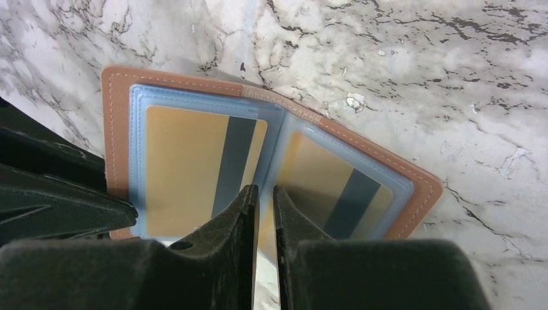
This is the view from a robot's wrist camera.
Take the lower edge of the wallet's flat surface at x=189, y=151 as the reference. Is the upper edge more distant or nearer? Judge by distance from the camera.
Nearer
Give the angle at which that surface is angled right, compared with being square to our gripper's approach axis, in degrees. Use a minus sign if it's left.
8
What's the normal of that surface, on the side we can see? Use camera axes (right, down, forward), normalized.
x=0.12, y=0.49, z=-0.86
